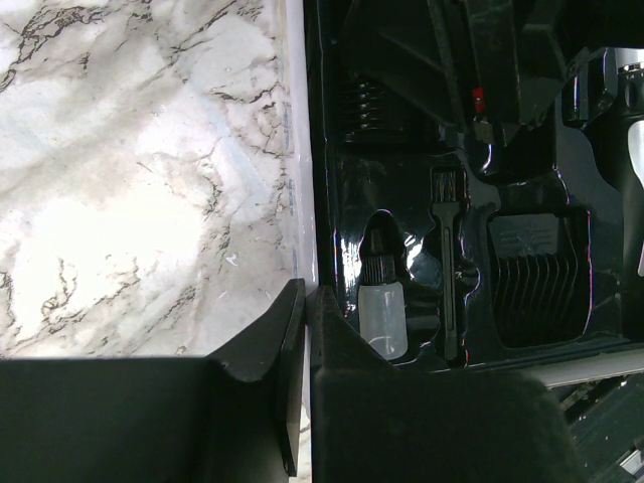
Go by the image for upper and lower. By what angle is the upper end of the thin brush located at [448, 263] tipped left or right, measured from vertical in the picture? left by 2°
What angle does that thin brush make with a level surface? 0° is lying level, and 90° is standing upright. 1°
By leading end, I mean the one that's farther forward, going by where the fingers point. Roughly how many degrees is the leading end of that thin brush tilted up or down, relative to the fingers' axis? up by 43°
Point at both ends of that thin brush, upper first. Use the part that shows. [445, 169] and [451, 359]
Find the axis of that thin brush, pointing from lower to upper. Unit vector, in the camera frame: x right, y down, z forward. (-0.05, -1.00, -0.05)
